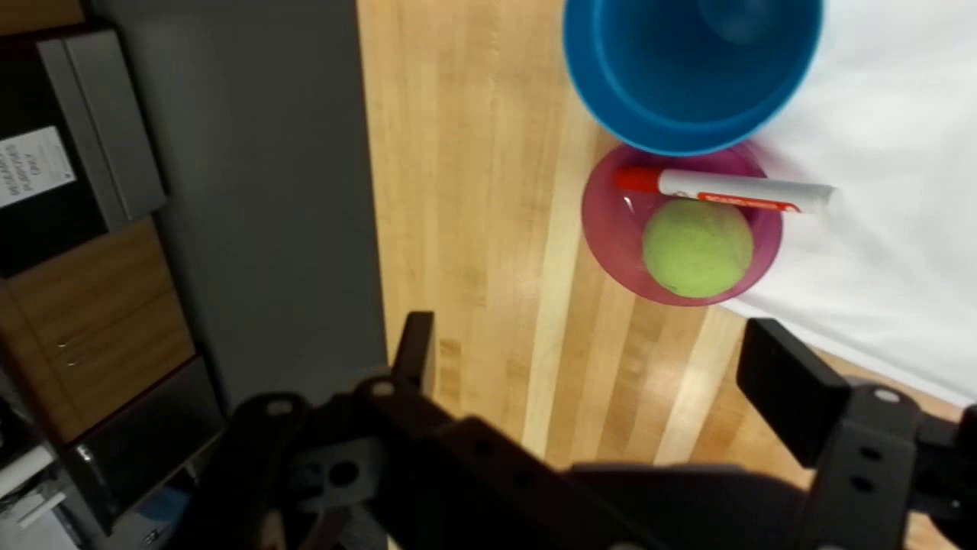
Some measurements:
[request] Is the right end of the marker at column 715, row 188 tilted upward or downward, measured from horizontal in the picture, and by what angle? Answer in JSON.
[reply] {"direction": "down", "degrees": 7}
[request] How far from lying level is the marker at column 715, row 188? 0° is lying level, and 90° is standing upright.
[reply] 24°
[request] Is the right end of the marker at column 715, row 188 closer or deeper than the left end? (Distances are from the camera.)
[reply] closer
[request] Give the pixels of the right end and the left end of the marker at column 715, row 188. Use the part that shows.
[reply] column 831, row 202 and column 613, row 175
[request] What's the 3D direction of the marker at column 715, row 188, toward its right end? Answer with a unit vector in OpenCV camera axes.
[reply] [0.59, 0.23, -0.77]
